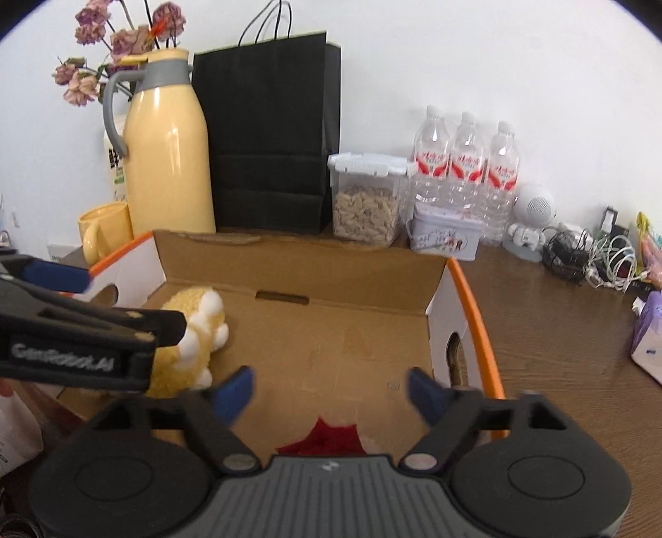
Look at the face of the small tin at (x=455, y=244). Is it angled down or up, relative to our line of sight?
Down
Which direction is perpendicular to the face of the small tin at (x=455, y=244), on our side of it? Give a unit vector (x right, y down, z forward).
[-0.09, 0.41, -0.91]
